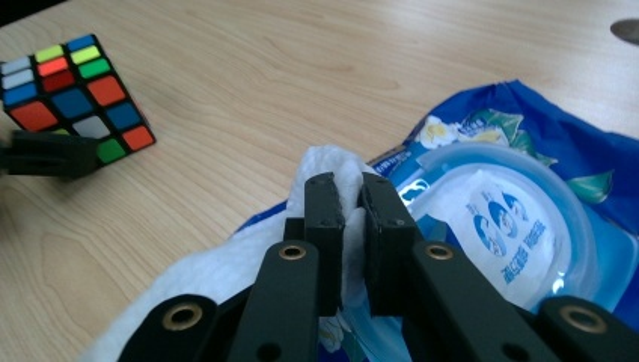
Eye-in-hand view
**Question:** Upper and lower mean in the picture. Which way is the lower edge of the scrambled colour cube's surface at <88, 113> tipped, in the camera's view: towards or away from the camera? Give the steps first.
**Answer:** Normal (right, down, forward): (0.58, 0.58, -0.58)
Result: Away

